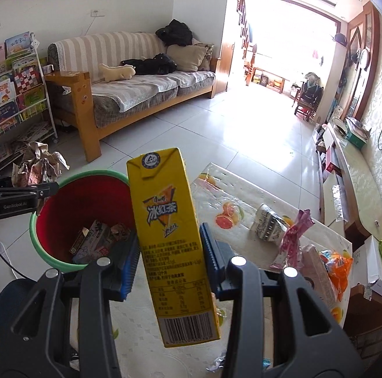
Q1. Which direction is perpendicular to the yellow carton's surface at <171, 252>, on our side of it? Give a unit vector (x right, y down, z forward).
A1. x=-0.04, y=-0.28, z=-0.96

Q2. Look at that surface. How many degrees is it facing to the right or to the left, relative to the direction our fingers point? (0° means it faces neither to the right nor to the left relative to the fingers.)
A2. 10° left

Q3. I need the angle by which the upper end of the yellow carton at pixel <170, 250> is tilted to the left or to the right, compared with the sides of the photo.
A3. 12° left

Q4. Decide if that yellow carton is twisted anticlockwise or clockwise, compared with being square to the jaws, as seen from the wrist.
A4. anticlockwise

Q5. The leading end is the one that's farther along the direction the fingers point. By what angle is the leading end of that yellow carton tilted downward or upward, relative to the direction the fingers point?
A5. 55° up

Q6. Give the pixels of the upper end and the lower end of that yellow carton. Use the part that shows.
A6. <151, 152> and <192, 345>

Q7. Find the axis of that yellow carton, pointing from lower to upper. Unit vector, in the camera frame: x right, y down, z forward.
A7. x=-0.24, y=-0.93, z=0.28

